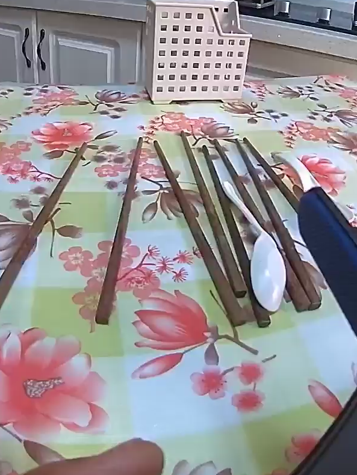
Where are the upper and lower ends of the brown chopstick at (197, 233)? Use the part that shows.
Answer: (155, 141) and (240, 324)
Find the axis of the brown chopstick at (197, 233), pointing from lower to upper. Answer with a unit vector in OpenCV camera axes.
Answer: x=-0.27, y=-0.68, z=0.69
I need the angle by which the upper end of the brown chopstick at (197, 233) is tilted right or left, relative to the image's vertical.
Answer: 25° left
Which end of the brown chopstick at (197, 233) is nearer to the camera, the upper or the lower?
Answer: the lower end
